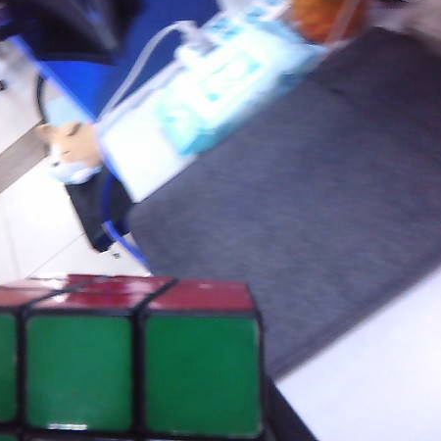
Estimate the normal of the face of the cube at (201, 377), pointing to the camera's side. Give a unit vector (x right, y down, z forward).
(0.02, 0.00, -1.00)
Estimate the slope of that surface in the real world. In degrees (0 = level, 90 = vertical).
37 degrees
